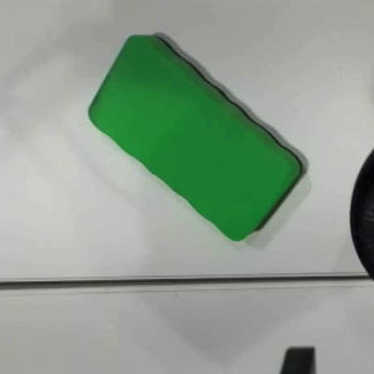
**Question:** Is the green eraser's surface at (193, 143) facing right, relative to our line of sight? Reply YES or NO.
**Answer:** NO

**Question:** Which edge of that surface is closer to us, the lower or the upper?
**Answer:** upper

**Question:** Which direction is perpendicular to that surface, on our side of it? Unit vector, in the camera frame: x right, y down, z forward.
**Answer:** (-0.39, 0.20, -0.90)

